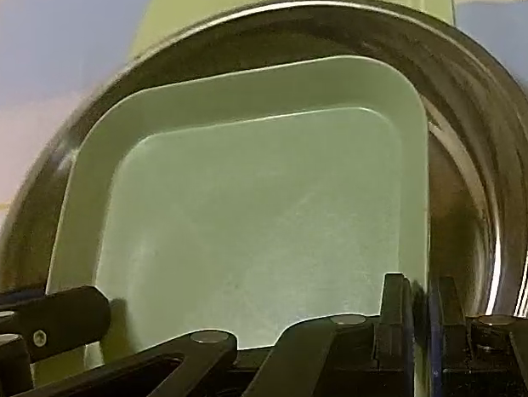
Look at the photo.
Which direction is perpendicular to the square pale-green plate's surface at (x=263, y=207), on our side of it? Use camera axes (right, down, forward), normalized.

(-0.44, -0.38, -0.81)

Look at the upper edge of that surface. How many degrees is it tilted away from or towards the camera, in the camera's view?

25° away.

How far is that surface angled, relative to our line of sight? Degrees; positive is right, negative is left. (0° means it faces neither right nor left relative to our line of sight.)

-29

